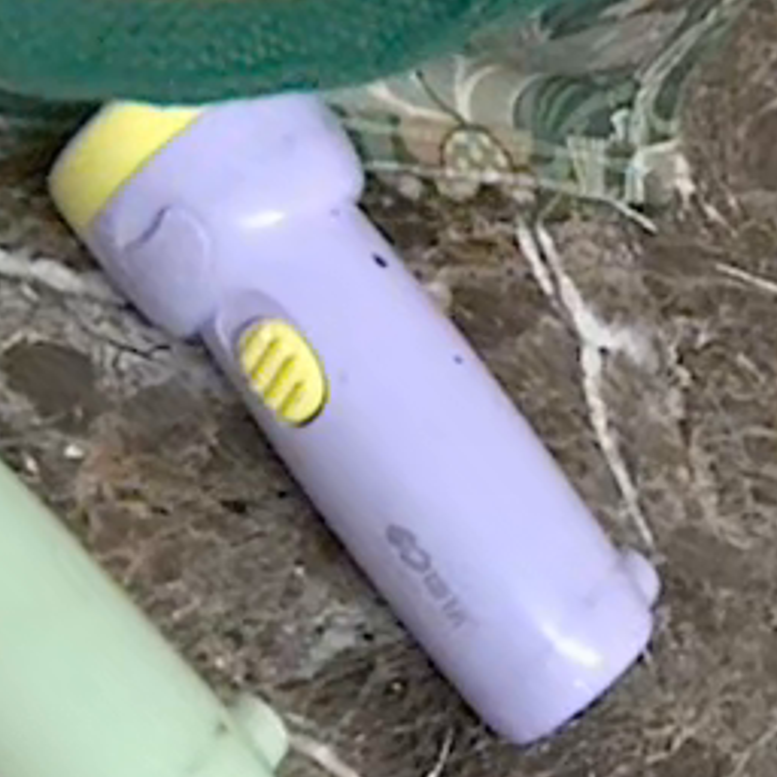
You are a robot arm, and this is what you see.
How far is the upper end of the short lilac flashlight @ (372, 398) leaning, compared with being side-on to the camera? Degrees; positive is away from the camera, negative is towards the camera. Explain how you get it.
Ends: upper (133, 82); lower (597, 698)
Axis, lower to upper (right, down, forward): (-0.62, -0.78, 0.00)
Result: 0
